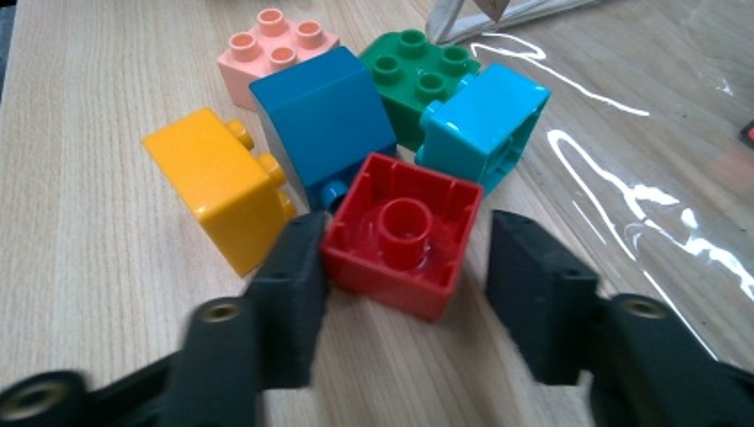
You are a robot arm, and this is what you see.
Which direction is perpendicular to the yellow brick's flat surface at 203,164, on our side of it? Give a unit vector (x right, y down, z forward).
(0.00, -0.52, -0.85)

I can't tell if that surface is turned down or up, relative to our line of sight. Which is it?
Up.

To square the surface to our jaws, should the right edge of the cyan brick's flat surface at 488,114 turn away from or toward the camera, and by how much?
Turn it 1 deg away from the camera.

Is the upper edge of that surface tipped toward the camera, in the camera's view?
No.

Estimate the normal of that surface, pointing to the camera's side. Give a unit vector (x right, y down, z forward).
(0.00, -0.49, -0.87)

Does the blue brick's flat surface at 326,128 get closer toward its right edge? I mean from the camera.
No.

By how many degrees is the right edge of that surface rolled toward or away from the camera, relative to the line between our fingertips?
20 deg away.

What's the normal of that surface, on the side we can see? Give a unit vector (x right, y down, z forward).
(0.35, 0.14, -0.92)

